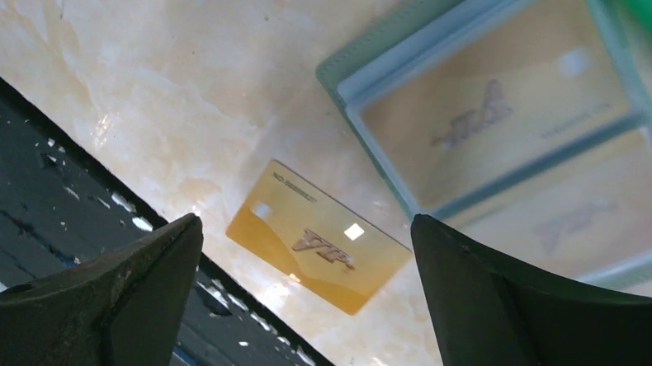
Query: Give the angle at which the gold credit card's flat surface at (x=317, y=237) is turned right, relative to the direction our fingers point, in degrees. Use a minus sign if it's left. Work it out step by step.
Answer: Normal (right, down, forward): (-0.14, 0.39, -0.91)
Fingers: (-0.02, -0.79, 0.62)
Result: -11
